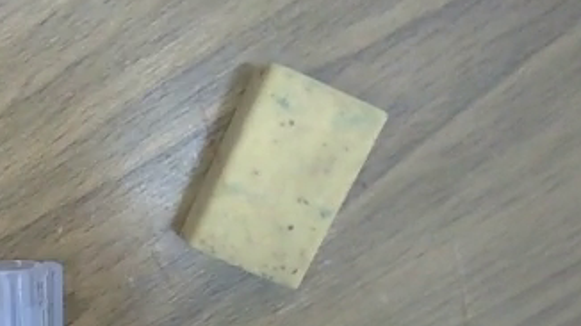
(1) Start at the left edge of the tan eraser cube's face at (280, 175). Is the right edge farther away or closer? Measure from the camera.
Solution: Farther away
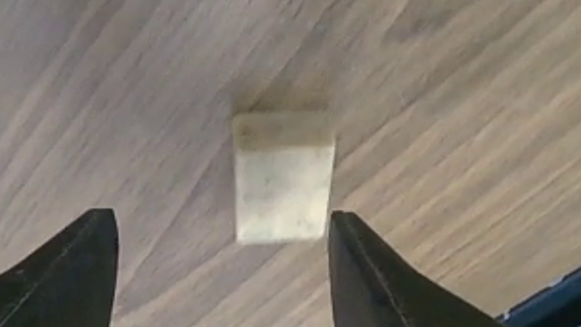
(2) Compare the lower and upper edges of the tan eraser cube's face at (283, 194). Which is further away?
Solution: Lower
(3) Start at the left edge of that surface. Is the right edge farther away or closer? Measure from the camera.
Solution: Farther away
